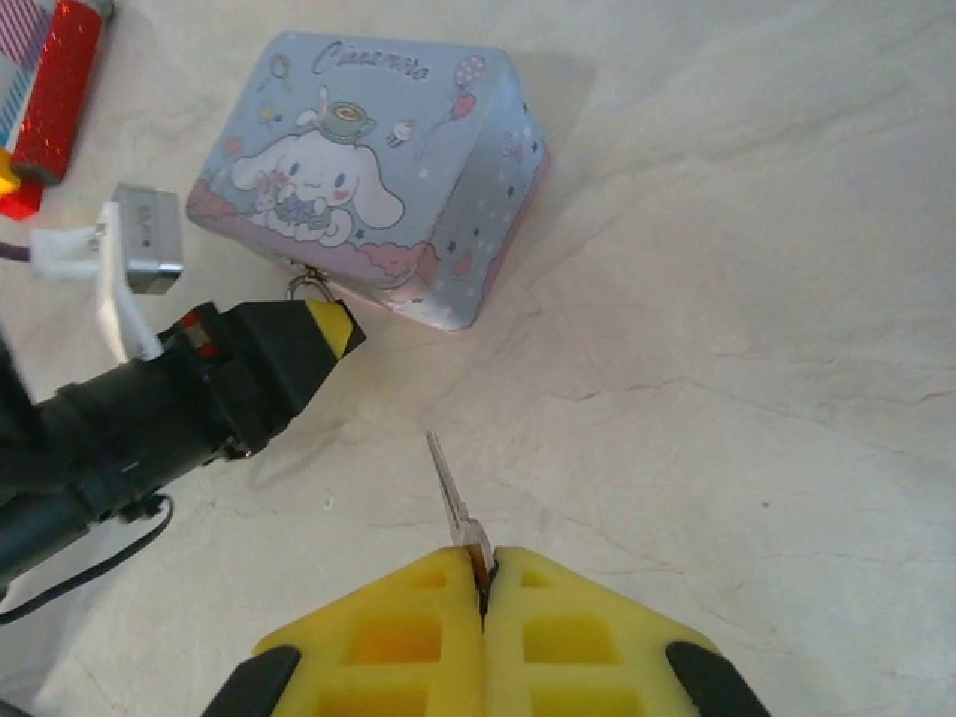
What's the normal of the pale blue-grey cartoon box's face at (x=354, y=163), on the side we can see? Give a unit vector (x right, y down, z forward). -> [-0.35, -0.27, -0.90]
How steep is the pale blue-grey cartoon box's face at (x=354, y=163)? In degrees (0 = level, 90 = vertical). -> 2°.
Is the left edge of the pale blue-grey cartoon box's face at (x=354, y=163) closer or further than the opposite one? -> Further.
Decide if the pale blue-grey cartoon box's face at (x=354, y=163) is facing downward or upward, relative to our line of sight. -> Upward.
